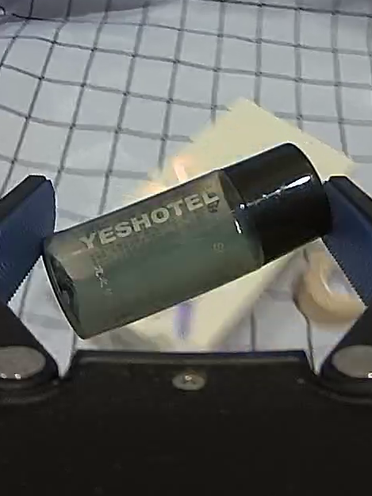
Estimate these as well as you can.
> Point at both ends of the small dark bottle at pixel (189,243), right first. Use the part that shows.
(320,182) and (56,297)
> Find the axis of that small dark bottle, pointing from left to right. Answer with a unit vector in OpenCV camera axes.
x=0.91, y=-0.40, z=0.09
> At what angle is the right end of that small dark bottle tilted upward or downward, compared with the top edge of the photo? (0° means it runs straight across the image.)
23 deg up
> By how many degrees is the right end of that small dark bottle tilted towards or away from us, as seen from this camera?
6 deg away
